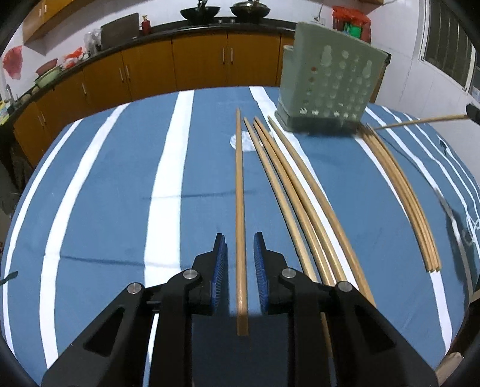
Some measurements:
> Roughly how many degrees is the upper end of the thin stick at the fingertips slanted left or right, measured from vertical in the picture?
Left by 1°.
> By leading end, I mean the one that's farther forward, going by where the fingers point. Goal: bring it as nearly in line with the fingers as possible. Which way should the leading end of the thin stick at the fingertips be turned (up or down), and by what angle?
Turn it down by 36°.
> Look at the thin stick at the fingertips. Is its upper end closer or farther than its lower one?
Farther.
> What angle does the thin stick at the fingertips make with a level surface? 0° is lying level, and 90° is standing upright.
0°.
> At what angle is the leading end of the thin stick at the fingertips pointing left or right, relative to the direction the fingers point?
Left by 1°.
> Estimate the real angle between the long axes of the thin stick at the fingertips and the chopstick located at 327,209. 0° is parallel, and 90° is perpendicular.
13°.
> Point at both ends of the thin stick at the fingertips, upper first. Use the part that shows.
238,108 and 242,335
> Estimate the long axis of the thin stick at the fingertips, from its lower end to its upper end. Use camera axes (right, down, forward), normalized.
[-0.02, -0.79, 0.61]
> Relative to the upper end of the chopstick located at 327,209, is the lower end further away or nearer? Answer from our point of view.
Nearer.
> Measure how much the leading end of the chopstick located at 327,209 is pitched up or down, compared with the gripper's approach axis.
Up by 37°.
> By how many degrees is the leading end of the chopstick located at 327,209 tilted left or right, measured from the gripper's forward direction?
Left by 17°.
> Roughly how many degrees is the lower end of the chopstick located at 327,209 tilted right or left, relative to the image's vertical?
Right by 29°.
